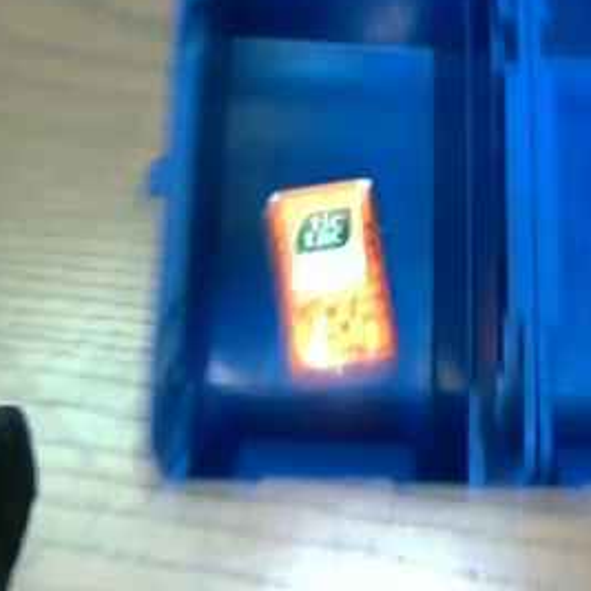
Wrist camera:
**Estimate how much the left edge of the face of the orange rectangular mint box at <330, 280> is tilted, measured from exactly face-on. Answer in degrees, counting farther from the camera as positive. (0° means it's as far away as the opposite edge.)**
-4

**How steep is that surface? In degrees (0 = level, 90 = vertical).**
3 degrees.

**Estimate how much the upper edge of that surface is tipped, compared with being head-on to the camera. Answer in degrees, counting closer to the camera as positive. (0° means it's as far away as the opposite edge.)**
-4

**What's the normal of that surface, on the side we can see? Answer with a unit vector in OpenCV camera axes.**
(0.03, -0.04, -1.00)

